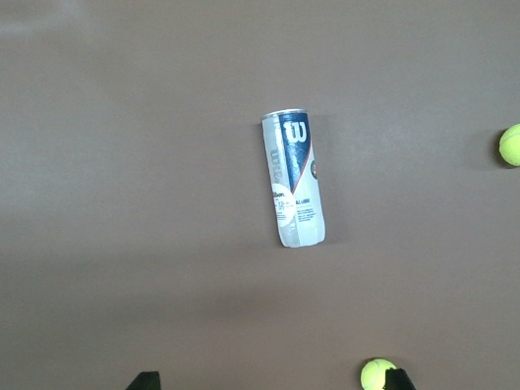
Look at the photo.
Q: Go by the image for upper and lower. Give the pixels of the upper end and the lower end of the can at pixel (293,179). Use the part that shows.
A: (284,109) and (302,246)
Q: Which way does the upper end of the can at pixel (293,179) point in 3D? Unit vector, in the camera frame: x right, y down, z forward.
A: x=-0.14, y=-0.99, z=-0.05
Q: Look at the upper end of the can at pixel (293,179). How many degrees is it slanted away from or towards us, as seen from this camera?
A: Towards us by 1°.
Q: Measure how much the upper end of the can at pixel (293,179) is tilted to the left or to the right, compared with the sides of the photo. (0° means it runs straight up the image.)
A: To the left by 8°.
